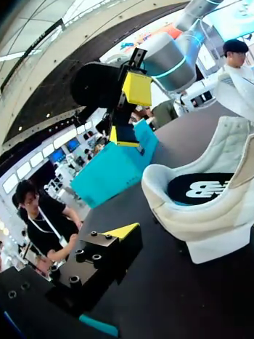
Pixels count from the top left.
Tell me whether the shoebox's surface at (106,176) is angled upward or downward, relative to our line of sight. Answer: Downward.
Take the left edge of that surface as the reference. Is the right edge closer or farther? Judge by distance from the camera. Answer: Closer.
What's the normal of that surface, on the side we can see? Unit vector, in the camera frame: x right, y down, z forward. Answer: [-0.26, 0.52, -0.82]
